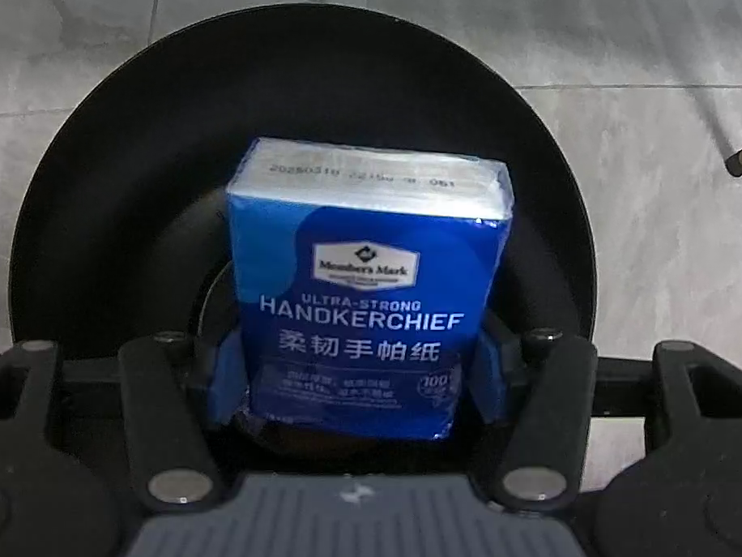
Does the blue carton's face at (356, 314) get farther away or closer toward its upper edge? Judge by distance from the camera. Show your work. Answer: Normal (right, down, forward): x=-0.06, y=0.58, z=-0.81
Result: Closer.
